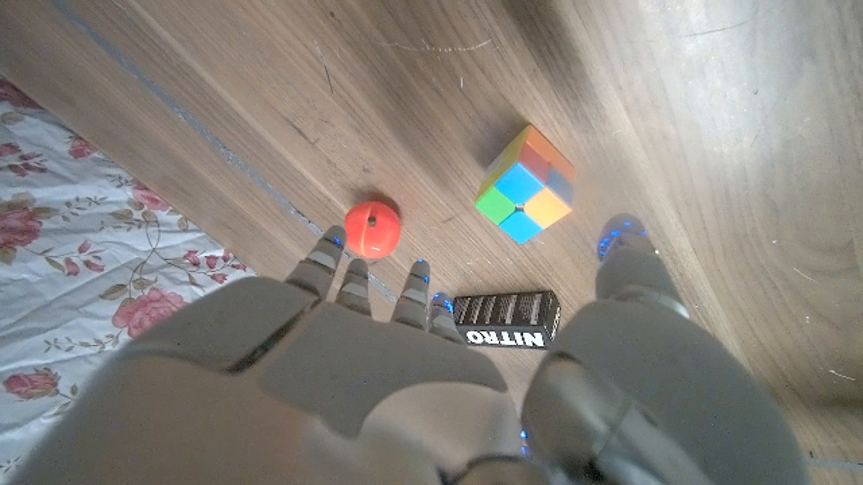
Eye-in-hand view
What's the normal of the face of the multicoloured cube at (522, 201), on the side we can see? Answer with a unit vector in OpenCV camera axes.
[-0.35, 0.67, -0.66]
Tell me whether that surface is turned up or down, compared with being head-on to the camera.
Down.
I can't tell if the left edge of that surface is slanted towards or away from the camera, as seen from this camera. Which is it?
Away from the camera.
